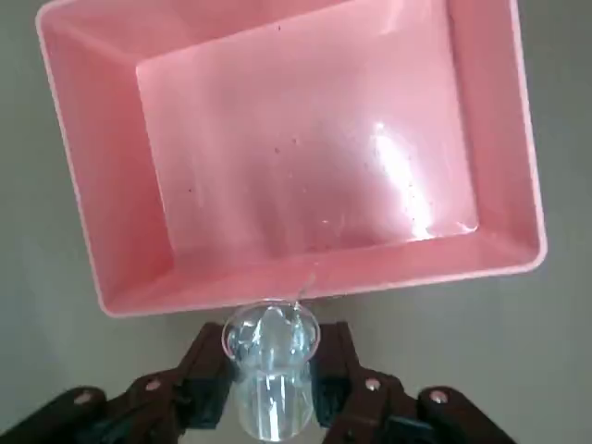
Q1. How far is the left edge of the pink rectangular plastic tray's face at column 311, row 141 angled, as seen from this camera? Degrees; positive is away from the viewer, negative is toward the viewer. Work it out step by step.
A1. Normal (right, down, forward): [-0.20, 0.11, -0.97]
Result: 9

